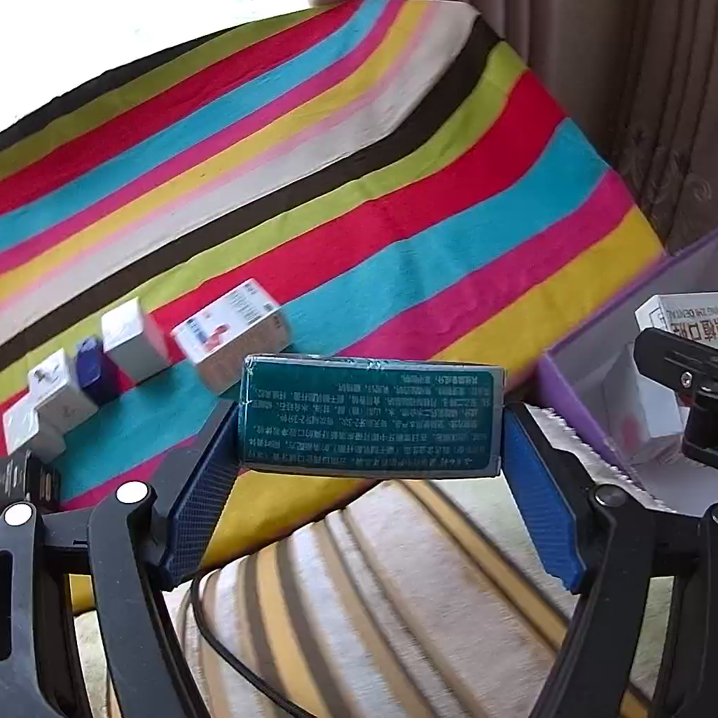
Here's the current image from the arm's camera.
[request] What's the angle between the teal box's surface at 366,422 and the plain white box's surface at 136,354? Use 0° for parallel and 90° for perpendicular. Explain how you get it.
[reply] Normal (right, down, forward): x=0.04, y=-0.06, z=-1.00
Other normal: x=0.47, y=0.69, z=-0.55
Result: 58 deg
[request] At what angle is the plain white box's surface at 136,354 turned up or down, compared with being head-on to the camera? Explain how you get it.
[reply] Normal (right, down, forward): x=0.47, y=0.69, z=-0.55
Result: down by 45 deg
